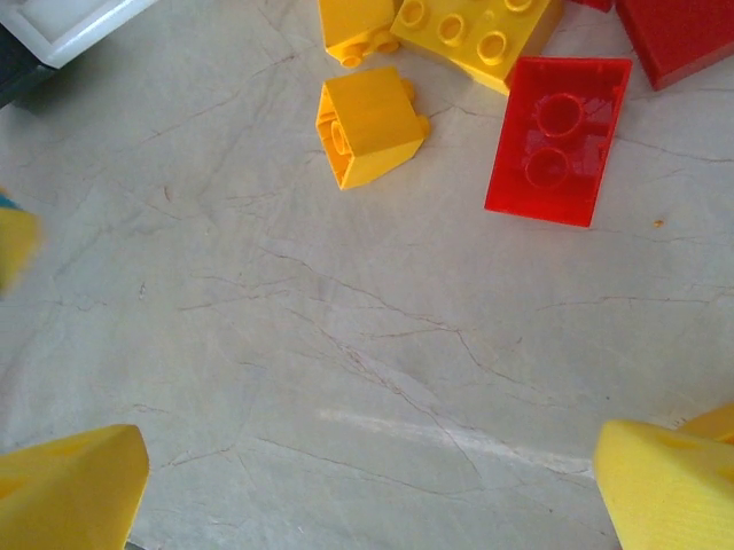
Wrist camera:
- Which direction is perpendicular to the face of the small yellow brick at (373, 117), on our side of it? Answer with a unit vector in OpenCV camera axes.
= (0.22, -0.17, -0.96)
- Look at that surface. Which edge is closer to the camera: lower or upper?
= The lower edge
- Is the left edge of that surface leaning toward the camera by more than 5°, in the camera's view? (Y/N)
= Y
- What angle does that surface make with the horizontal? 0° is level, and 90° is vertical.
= 42°
